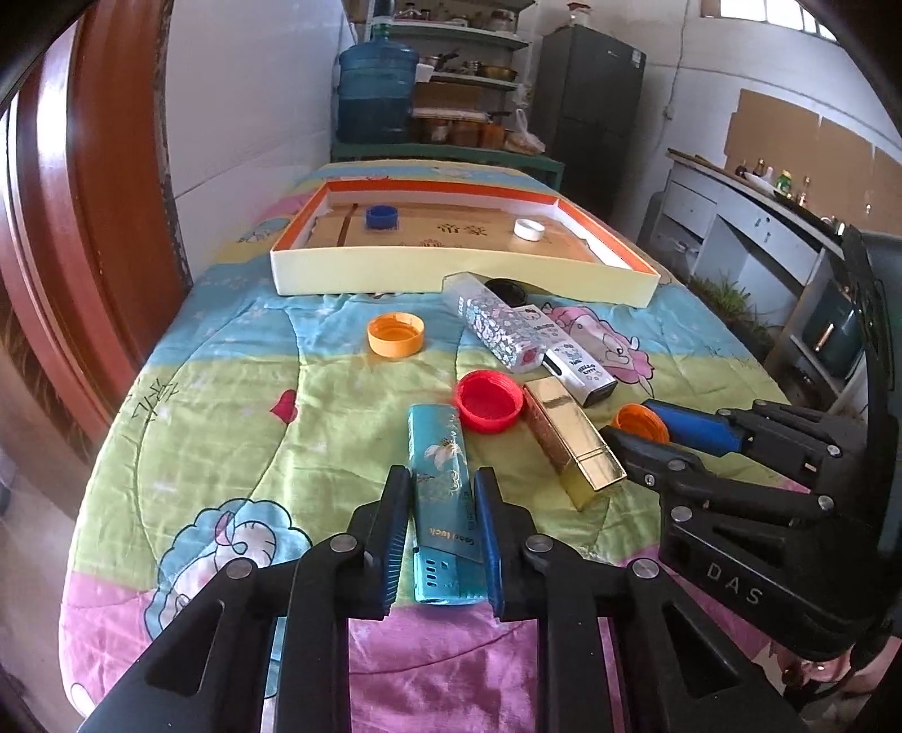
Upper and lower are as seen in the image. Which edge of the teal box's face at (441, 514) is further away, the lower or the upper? The upper edge.
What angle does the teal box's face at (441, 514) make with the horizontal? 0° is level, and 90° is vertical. 2°.
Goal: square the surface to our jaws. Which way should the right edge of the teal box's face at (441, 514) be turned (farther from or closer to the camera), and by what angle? Turn it 3° closer to the camera.
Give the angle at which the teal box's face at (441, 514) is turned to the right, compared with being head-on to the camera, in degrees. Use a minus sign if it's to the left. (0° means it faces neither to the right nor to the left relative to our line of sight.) 4
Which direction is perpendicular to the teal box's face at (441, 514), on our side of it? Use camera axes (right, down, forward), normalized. x=0.08, y=-0.75, z=-0.66
